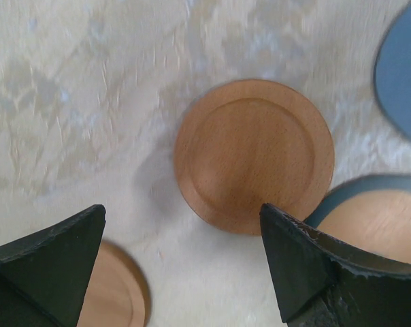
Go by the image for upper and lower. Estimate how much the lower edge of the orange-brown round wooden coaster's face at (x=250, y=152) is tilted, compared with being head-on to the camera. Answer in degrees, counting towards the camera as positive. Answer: -6
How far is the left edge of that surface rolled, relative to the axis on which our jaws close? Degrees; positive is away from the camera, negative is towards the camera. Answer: 16
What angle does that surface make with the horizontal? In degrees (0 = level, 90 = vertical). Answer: 1°.
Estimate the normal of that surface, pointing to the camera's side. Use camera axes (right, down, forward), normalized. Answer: (-0.23, 0.15, -0.96)
